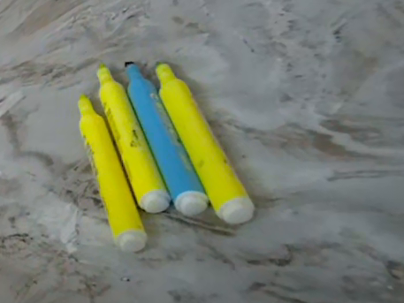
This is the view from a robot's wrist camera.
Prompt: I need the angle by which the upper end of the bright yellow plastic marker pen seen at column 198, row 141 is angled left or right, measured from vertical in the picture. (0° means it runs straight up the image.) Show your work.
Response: Ends: upper column 158, row 64; lower column 241, row 223
Result: 28 degrees left.

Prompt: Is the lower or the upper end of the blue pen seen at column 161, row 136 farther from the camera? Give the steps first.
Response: Ends: lower column 197, row 214; upper column 127, row 63
Axis, upper to lower (right, down, forward): [0.30, 0.69, -0.66]
Result: The upper end.

